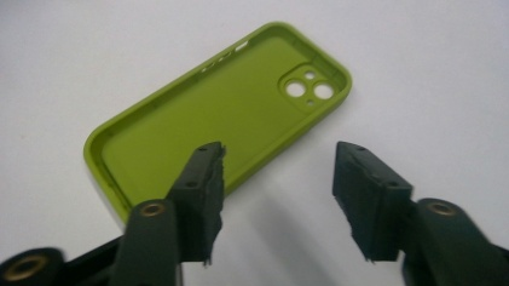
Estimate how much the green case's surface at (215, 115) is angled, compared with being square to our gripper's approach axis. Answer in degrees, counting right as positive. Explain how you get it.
Normal (right, down, forward): x=0.00, y=-0.42, z=-0.91
Fingers: x=0.00, y=-0.30, z=0.95
Result: -1

